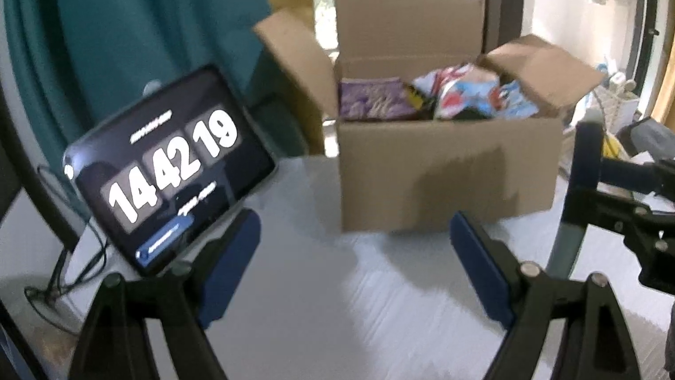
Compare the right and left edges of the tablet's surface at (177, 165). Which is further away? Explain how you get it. Normal (right, down, forward): x=0.67, y=-0.04, z=-0.74
Result: Right.
